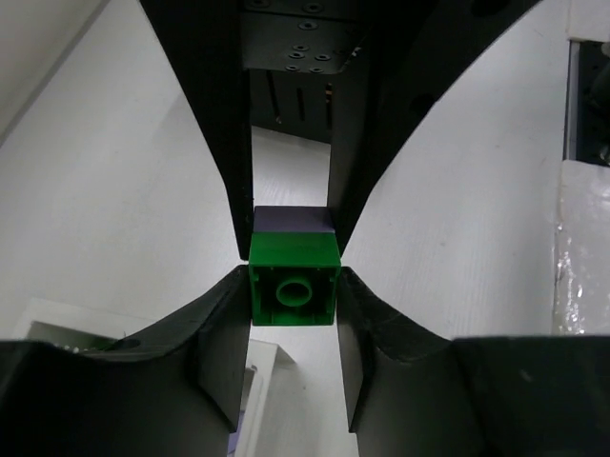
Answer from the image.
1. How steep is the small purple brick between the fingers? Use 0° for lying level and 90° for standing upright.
8 deg.
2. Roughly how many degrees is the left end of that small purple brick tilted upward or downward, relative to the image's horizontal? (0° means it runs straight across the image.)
0 deg.
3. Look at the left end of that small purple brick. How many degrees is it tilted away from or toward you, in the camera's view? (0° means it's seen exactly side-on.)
3 deg toward me.
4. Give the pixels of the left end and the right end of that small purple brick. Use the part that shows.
<254, 220> and <334, 219>
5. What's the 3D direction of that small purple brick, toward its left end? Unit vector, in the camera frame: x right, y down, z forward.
(-1.00, 0.01, -0.09)
